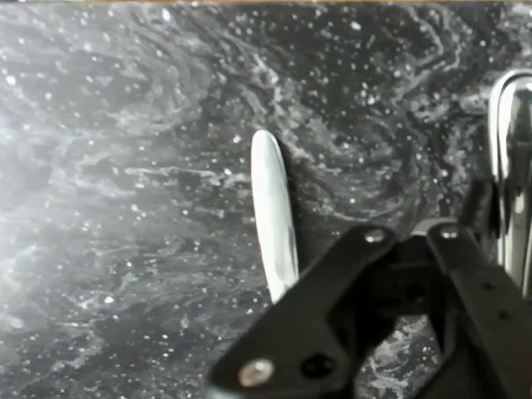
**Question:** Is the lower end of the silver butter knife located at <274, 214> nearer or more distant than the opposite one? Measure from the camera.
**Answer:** More distant

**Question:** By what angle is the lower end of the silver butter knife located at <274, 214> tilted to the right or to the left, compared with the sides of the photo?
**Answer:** 8 degrees to the right

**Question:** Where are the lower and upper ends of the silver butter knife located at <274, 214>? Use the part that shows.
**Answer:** <285, 300> and <262, 129>

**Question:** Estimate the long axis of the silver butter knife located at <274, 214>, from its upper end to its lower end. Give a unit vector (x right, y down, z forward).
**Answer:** [0.14, 0.97, 0.21]

